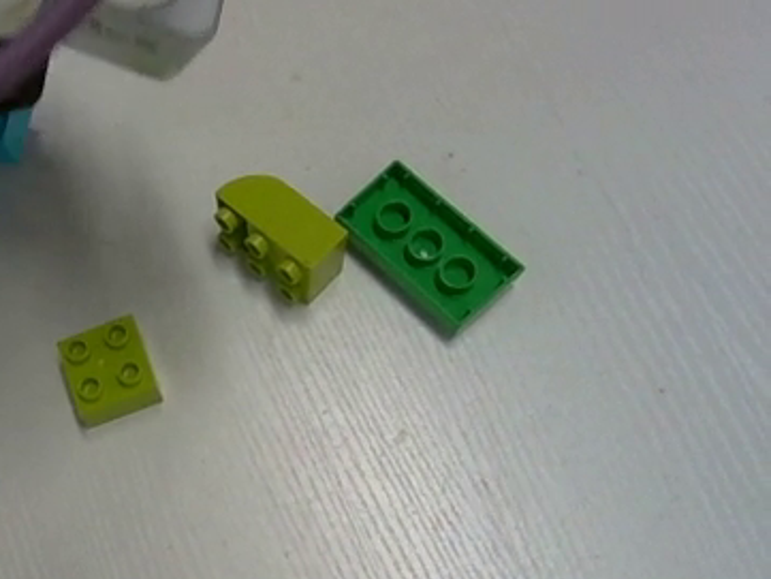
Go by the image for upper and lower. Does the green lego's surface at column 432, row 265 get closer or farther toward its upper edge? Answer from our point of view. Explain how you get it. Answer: Normal (right, down, forward): [0.05, -0.40, -0.91]
Result: Farther.
